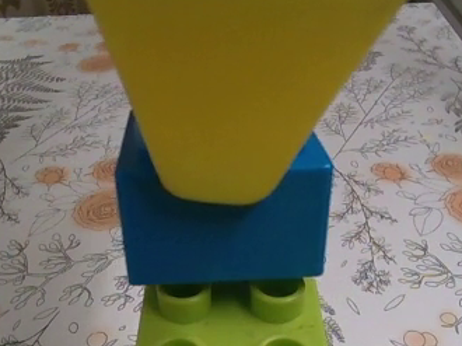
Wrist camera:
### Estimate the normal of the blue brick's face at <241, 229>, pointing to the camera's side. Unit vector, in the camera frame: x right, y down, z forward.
[-0.01, 0.37, -0.93]

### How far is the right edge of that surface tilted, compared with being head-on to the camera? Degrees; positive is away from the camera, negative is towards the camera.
1

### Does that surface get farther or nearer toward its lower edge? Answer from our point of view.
Farther

